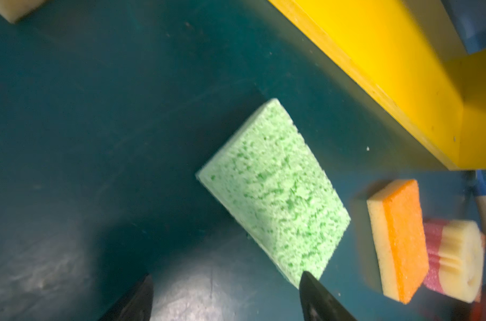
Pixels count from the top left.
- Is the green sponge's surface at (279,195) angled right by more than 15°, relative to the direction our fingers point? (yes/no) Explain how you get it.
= Normal (right, down, forward): (0.48, -0.09, -0.87)
Fingers: (-0.10, -0.36, 0.93)
Result: Yes.
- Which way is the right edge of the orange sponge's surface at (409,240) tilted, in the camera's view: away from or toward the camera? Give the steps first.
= Normal (right, down, forward): (0.50, -0.09, -0.86)
Result: Away.
